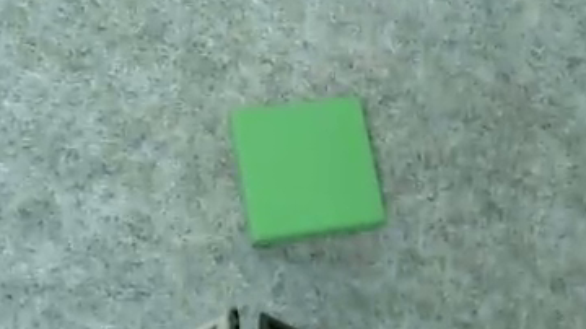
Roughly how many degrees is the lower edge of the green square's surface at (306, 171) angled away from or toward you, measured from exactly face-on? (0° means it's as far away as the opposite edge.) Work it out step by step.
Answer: Normal (right, down, forward): (0.14, -0.19, -0.97)
Result: toward me by 11 deg
